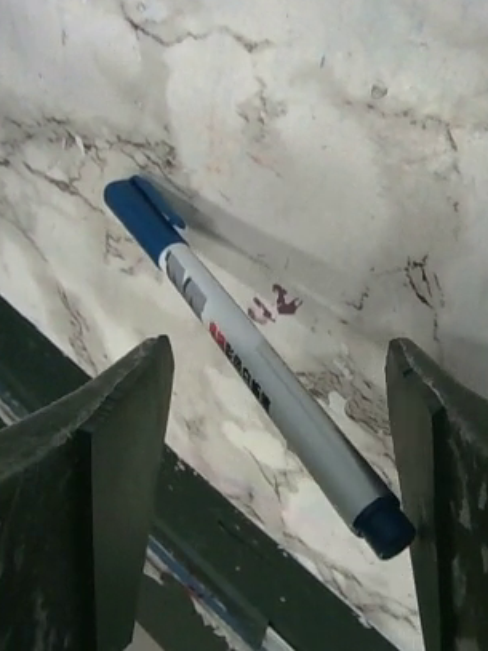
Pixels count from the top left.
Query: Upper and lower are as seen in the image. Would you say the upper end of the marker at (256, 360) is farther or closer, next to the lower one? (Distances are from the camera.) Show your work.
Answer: Ends: upper (113, 180); lower (406, 548)
Axis, lower to upper (right, down, forward): (-0.50, -0.62, 0.60)
Result: Farther.
